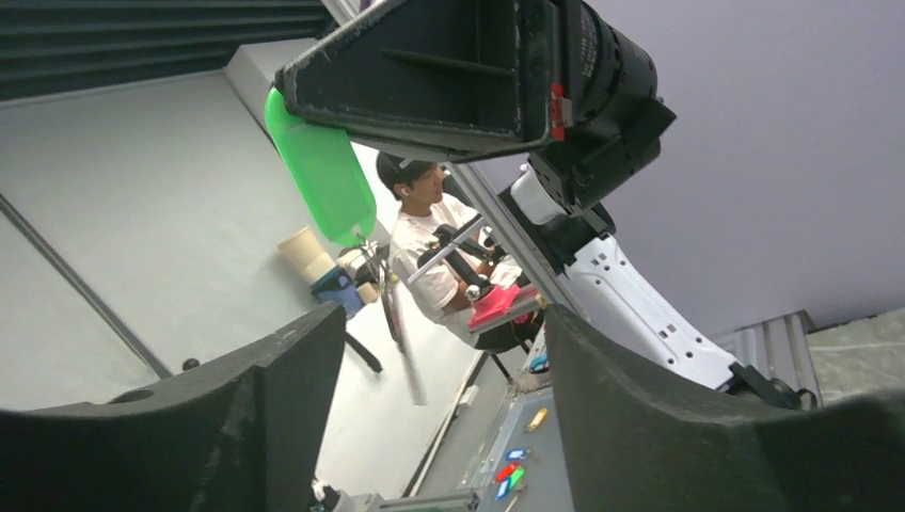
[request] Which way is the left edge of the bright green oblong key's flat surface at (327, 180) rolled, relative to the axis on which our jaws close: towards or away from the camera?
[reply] towards
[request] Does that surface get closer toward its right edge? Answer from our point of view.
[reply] no
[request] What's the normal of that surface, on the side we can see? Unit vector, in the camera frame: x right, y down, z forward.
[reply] [0.64, 0.00, -0.77]
